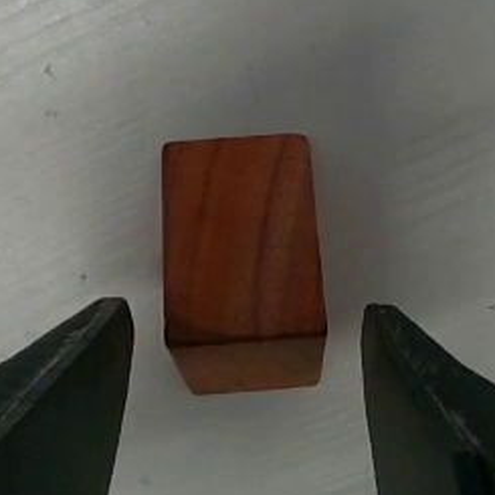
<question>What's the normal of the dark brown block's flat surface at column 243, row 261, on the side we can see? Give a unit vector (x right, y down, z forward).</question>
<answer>(-0.03, -0.18, -0.98)</answer>
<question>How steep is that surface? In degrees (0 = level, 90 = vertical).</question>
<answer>33 deg</answer>
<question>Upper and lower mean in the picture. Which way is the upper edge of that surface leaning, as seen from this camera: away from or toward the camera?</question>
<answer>Away</answer>
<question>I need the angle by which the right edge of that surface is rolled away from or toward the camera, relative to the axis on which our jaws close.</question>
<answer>0 deg</answer>
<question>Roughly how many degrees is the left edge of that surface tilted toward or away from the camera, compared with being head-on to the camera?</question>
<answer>Away by 2 deg</answer>
